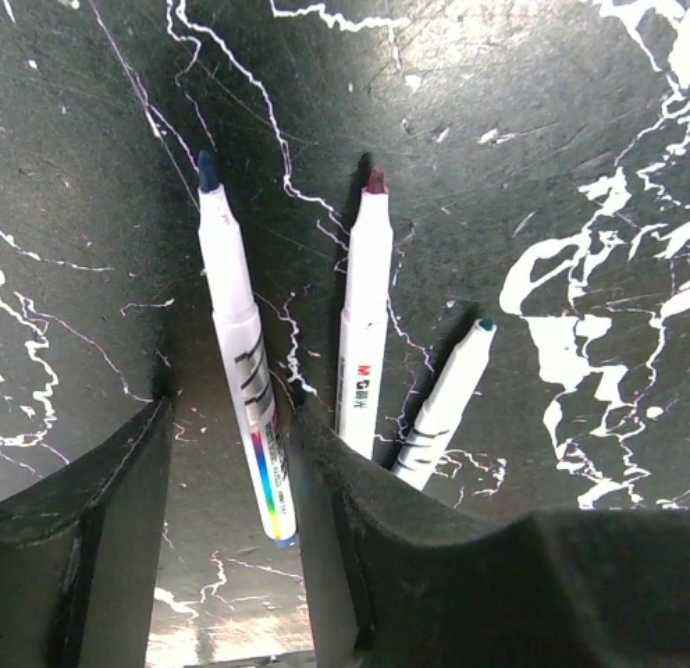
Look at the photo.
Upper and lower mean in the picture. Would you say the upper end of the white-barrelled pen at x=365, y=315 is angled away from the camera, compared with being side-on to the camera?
No.
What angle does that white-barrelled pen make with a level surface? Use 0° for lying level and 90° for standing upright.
4 degrees.
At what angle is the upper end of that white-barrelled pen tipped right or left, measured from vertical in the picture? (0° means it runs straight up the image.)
Right by 4 degrees.
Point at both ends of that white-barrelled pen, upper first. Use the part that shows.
x=376, y=170 and x=354, y=456
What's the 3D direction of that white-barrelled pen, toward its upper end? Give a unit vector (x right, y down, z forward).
x=0.04, y=-0.78, z=-0.62
